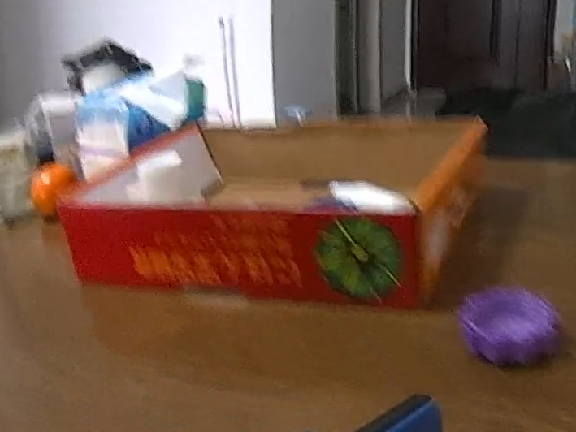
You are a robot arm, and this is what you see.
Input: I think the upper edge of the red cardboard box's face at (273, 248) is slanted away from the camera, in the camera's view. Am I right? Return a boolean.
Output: false
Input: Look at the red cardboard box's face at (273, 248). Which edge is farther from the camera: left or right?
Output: left
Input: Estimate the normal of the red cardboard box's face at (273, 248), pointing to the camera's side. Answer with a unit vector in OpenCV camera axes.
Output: [-0.44, 0.40, -0.81]
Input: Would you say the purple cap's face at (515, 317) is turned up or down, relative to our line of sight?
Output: up
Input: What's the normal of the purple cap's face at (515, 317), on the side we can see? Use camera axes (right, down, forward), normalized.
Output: [-0.20, -0.90, -0.38]
